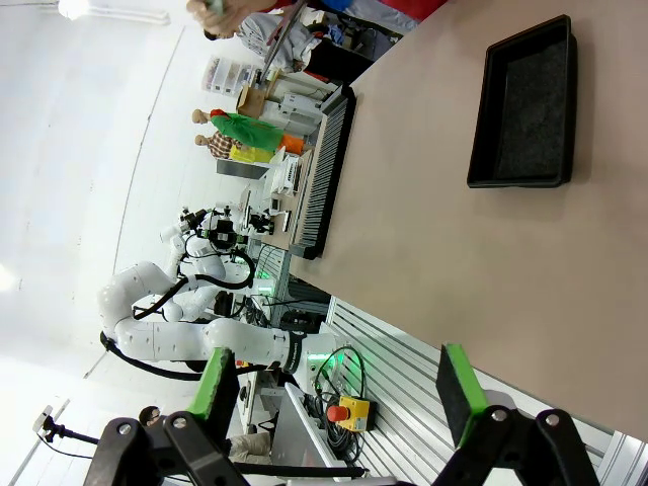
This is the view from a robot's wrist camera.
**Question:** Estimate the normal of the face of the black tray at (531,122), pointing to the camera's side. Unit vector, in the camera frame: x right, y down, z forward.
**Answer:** [-0.94, -0.22, -0.27]

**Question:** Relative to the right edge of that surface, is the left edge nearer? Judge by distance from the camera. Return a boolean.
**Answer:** false

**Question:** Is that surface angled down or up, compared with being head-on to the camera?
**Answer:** up

